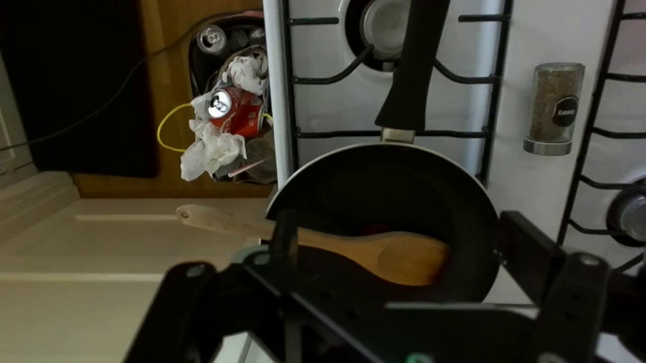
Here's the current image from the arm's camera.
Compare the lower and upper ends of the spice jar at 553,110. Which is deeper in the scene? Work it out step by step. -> Ends: lower 546,155; upper 561,62
Axis, upper to lower (right, down, forward): [0.05, 0.94, 0.34]
Result: Lower.
